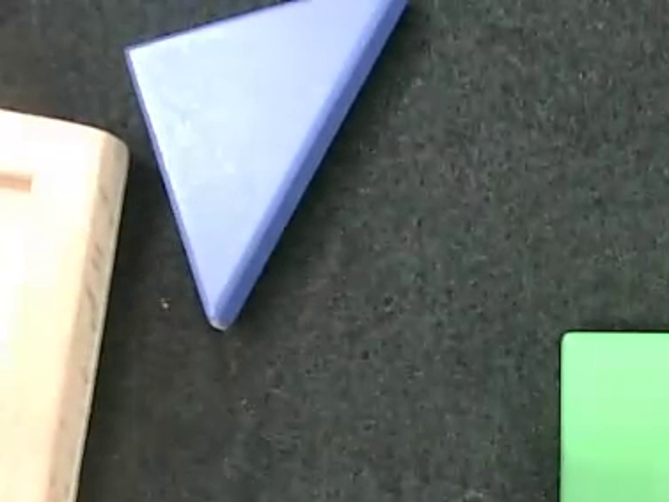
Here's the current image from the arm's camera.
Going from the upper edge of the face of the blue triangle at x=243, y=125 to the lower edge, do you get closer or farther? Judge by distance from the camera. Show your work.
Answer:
Normal (right, down, forward): [-0.21, -0.16, -0.96]
Result: closer
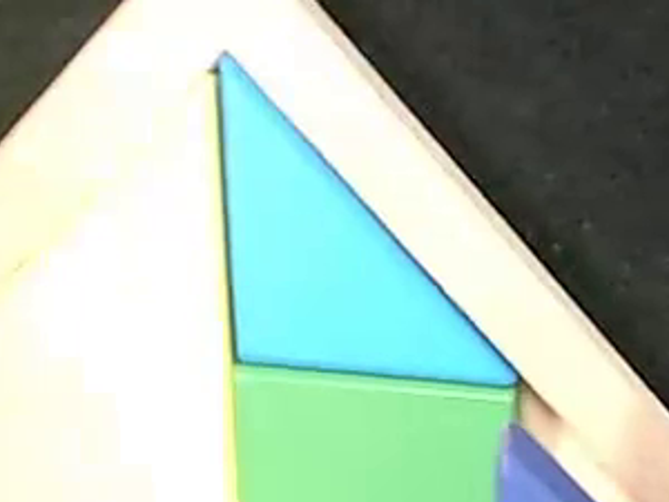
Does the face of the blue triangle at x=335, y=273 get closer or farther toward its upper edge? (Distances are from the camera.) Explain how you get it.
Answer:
Normal (right, down, forward): [-0.25, 0.16, -0.95]
Result: closer
